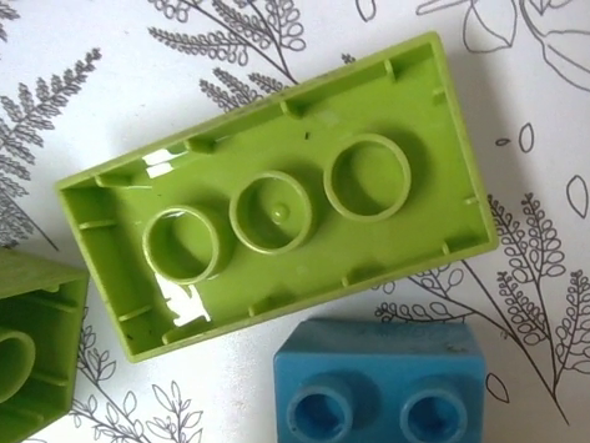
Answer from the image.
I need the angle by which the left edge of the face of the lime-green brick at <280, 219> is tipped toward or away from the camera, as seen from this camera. 17° away
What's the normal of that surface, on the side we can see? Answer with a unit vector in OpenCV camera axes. (-0.26, 0.01, -0.96)
